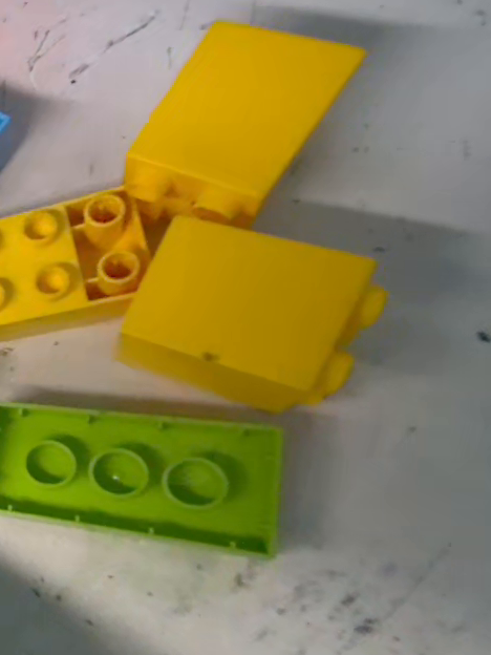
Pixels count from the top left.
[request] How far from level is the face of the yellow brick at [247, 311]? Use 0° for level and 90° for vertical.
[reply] 1°
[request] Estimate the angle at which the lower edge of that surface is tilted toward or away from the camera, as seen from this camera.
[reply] Toward by 15°
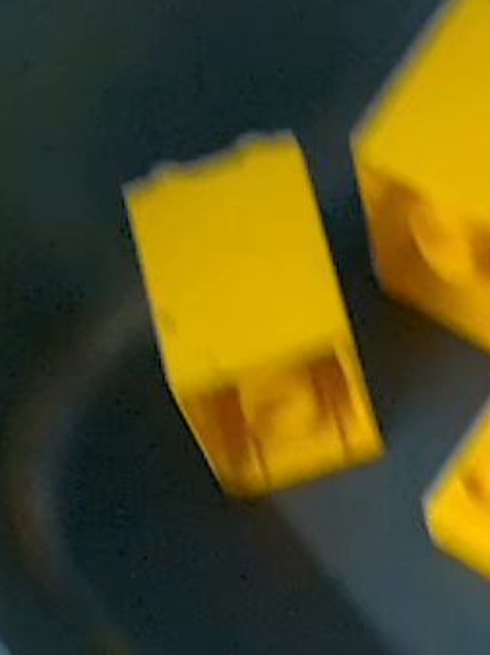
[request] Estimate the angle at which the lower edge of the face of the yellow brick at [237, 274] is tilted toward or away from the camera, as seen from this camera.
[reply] Toward by 37°
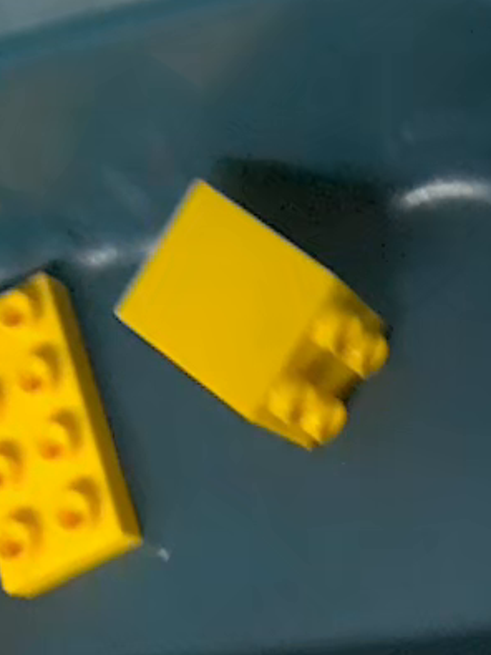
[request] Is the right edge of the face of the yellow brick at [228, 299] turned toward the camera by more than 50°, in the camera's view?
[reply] No
